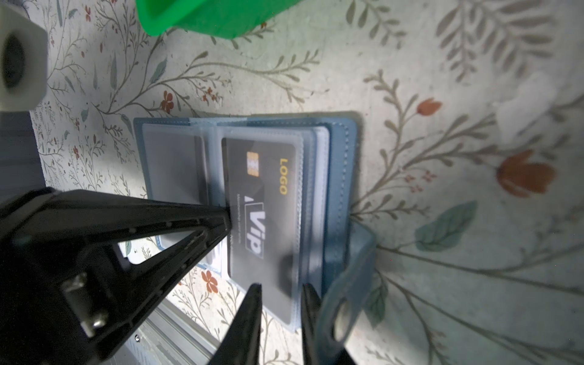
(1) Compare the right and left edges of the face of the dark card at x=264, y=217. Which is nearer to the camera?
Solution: Right
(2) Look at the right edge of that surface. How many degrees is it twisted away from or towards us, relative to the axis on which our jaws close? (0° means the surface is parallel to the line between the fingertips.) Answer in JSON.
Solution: {"direction": "towards", "degrees": 37}
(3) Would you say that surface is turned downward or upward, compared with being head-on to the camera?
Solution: Down
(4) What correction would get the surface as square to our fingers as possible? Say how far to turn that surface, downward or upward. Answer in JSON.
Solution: {"turn": "down", "degrees": 15}
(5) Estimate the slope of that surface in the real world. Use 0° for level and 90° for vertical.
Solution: 4 deg
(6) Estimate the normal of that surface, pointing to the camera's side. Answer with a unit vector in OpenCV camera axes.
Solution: x=-0.55, y=0.18, z=-0.81
